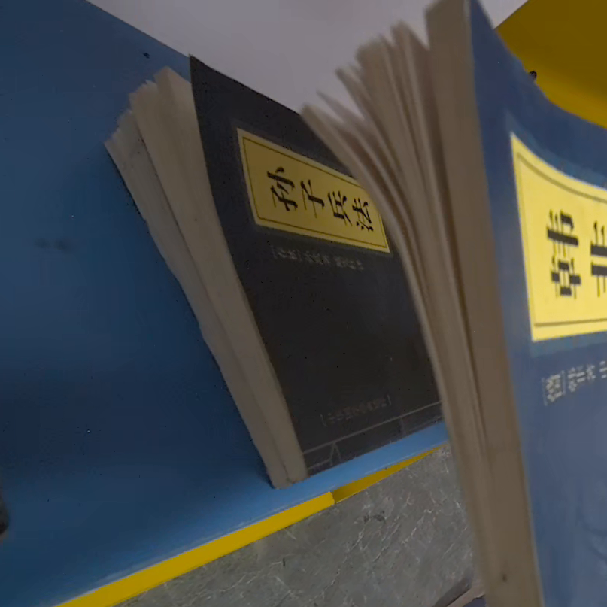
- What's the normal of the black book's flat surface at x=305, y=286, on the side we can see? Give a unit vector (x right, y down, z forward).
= (0.64, -0.27, -0.72)
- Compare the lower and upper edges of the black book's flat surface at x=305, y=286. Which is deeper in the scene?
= The upper edge
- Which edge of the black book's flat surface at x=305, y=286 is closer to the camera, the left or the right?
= The left edge
